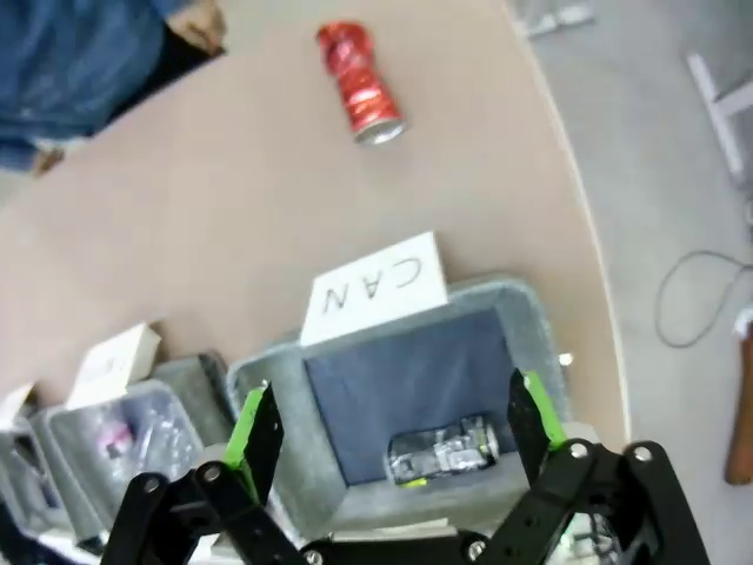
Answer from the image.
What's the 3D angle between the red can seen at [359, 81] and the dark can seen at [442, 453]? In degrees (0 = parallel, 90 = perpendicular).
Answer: 89 degrees.
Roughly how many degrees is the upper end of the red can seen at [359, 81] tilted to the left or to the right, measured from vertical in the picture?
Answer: 19 degrees left.
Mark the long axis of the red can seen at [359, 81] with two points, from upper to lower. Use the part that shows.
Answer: [338, 20] and [380, 143]
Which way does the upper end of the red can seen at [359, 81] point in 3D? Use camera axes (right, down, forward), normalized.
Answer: x=-0.29, y=-0.96, z=0.00
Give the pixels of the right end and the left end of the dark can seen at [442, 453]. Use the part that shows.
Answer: [496, 440] and [387, 464]
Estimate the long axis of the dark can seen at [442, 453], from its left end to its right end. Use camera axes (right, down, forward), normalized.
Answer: x=0.92, y=-0.30, z=-0.24
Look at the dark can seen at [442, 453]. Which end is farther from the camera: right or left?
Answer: Left.
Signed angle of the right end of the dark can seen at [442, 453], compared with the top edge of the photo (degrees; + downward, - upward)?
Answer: -13
